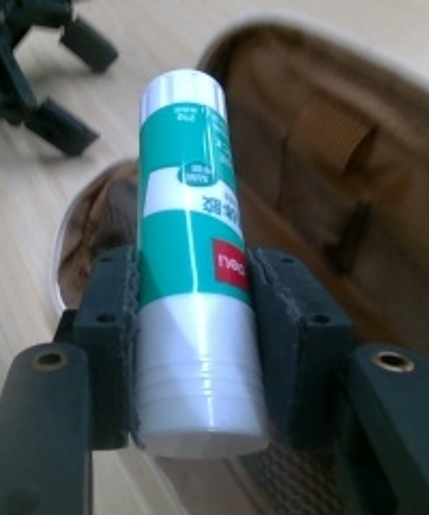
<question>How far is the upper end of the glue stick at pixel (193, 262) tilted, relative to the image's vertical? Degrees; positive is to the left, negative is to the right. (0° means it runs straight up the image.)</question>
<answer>3</answer>
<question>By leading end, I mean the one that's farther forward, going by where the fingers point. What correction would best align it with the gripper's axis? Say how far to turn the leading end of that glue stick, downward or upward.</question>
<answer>turn it down by 39°</answer>
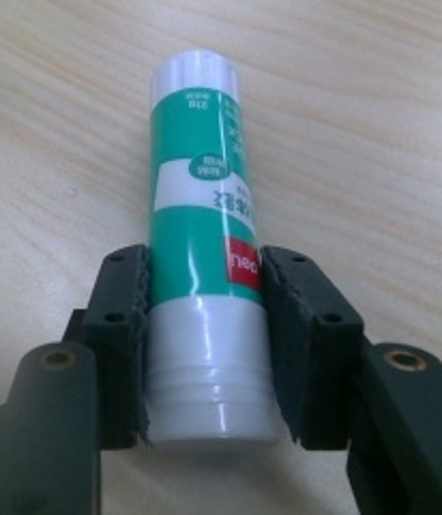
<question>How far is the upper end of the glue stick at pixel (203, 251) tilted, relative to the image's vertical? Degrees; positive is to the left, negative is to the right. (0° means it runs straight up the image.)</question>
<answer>4</answer>
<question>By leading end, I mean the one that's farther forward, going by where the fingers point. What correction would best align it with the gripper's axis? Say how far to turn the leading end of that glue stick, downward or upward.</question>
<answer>turn it down by 47°</answer>
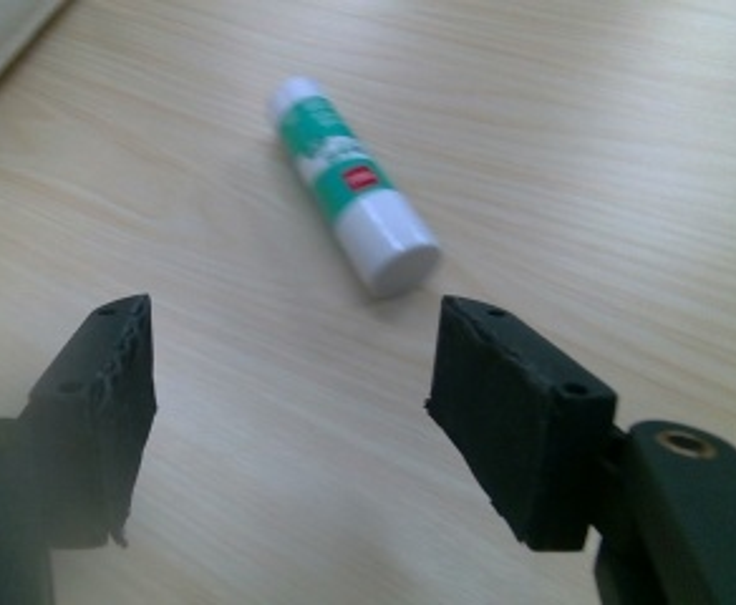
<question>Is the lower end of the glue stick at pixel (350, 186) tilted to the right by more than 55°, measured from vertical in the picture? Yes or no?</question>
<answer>no</answer>
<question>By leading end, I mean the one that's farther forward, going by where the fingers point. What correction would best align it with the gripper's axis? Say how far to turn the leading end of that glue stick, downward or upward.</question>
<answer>turn it down by 36°</answer>
